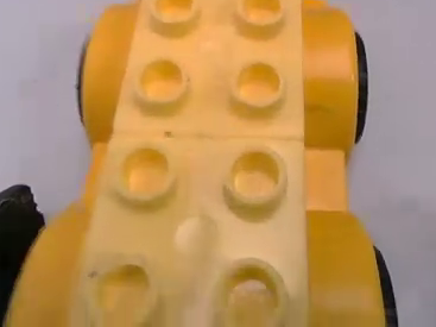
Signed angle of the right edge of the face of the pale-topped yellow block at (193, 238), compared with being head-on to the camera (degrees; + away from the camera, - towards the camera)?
-6
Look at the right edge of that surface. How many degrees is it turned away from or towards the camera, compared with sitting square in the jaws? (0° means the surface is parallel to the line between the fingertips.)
away by 1°
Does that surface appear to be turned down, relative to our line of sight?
no
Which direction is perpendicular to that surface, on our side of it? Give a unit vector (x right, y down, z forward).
(-0.06, -0.39, -0.92)
